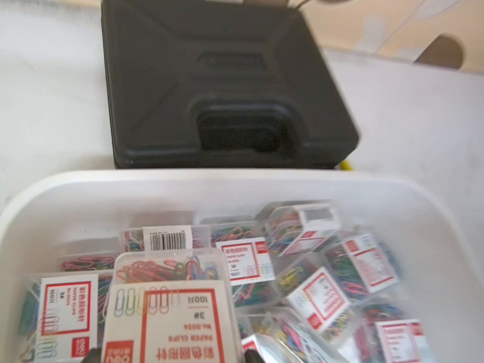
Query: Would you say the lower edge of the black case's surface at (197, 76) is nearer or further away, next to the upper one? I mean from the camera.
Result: nearer
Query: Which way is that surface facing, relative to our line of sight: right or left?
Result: right
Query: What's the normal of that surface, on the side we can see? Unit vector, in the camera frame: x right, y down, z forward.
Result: x=0.36, y=-0.47, z=-0.81
